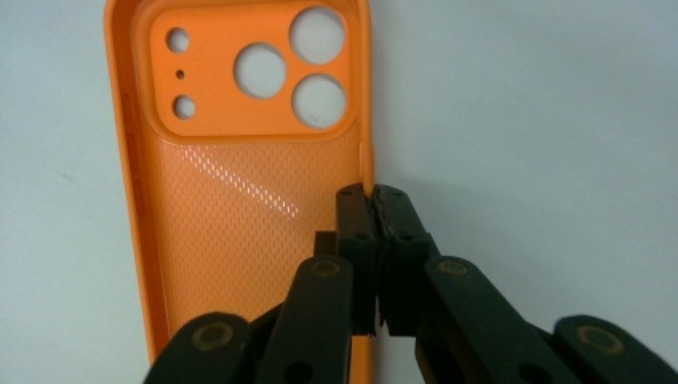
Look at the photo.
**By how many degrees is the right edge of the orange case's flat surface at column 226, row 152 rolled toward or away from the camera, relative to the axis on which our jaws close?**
4° toward the camera.

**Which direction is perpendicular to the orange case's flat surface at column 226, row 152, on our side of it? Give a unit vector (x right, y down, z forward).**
(-0.06, 0.13, -0.99)

